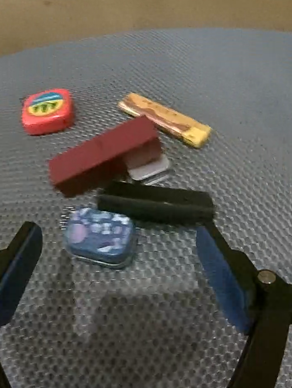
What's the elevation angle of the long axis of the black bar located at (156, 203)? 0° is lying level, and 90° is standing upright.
4 degrees
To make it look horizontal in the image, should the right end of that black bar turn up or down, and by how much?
turn it 7 degrees up
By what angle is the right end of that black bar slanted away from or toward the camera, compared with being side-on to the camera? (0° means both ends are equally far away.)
3 degrees away
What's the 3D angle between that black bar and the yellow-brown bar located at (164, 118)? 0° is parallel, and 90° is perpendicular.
30 degrees
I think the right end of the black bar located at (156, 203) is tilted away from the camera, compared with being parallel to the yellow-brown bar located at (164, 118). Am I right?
yes
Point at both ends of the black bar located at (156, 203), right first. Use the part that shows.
(215, 210) and (97, 195)
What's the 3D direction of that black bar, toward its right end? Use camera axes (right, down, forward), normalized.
x=0.99, y=0.14, z=0.00
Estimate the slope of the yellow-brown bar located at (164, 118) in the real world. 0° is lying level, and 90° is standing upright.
1 degree
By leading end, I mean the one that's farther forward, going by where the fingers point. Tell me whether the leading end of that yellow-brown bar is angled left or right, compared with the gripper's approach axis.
left
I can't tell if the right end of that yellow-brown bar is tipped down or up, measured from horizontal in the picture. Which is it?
down
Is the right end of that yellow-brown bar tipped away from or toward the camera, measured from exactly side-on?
toward
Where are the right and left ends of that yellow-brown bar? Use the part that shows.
(208, 140) and (120, 97)
